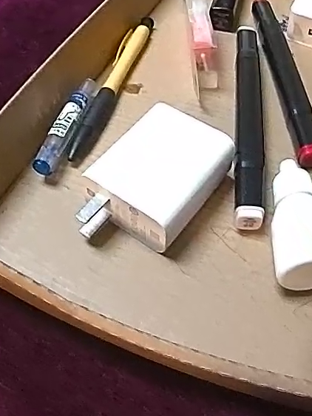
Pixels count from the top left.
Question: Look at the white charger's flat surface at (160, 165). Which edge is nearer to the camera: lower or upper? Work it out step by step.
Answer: Normal (right, down, forward): [0.07, -0.49, -0.87]
Result: lower

